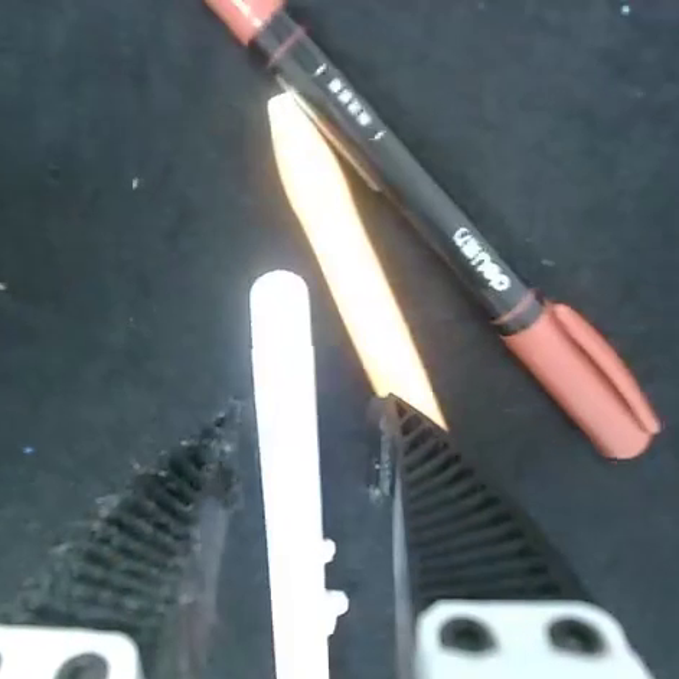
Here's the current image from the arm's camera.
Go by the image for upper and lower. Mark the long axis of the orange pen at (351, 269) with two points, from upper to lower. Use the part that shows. (275, 96) and (424, 435)
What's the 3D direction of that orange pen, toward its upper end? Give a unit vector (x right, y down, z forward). [-0.40, -0.87, -0.28]
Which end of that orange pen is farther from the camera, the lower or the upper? The lower end
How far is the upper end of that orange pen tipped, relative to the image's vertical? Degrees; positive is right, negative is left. -24
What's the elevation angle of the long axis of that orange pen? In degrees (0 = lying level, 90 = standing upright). 1 degree
